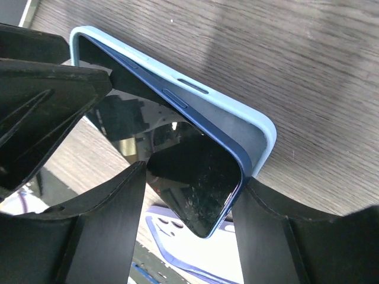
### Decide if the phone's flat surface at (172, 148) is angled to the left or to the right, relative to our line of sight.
Left

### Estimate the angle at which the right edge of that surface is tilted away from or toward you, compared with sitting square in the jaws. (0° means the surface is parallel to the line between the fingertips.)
Toward by 37 degrees

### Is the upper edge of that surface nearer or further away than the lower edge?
Nearer

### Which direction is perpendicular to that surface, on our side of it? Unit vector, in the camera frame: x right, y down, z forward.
x=-0.61, y=0.33, z=-0.72

